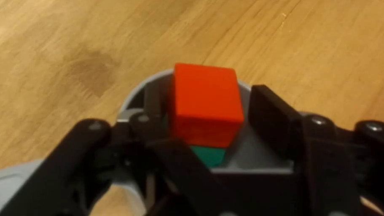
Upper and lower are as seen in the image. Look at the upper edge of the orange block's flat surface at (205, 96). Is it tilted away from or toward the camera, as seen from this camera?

away

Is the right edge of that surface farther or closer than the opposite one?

farther

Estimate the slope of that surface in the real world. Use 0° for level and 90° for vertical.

26°

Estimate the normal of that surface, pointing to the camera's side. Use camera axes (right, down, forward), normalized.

x=0.16, y=-0.61, z=-0.77

